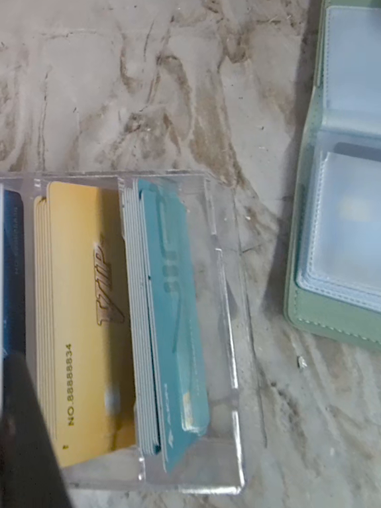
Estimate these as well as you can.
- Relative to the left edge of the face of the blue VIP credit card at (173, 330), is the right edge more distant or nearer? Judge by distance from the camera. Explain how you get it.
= Normal (right, down, forward): (0.96, -0.07, -0.27)
Result: more distant
